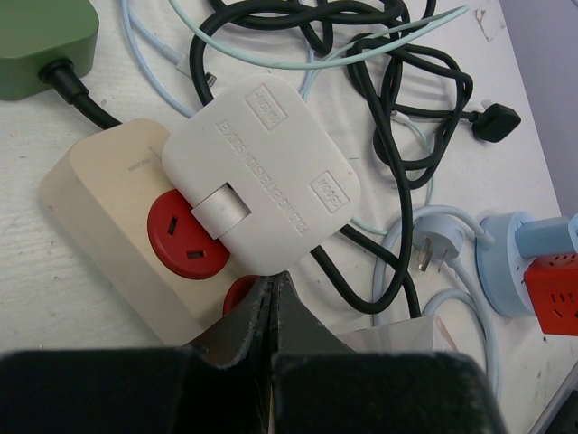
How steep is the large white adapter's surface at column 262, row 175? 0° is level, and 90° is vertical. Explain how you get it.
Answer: Normal (right, down, forward): [0.01, 0.18, -0.98]
Up: [0.57, -0.19, -0.80]
Result: 41°.
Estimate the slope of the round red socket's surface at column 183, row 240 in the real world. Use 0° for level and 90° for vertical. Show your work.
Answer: Normal (right, down, forward): [0.64, -0.34, -0.69]
Up: [0.57, -0.19, -0.80]
Result: 11°.
